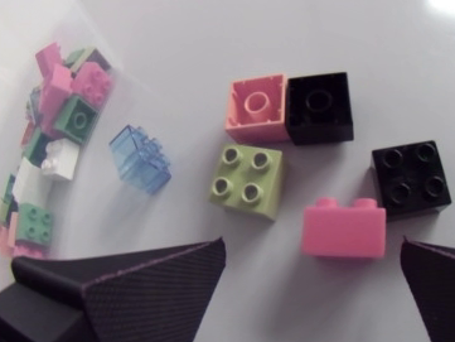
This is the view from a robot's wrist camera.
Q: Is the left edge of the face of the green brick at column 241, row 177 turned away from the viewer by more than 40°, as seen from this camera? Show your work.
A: Normal (right, down, forward): x=-0.40, y=-0.34, z=-0.85
Result: no
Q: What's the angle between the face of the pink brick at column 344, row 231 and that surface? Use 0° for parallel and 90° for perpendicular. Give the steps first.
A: Normal (right, down, forward): x=-0.43, y=-0.31, z=-0.85
Other normal: x=-0.40, y=-0.34, z=-0.85
Result: 2°
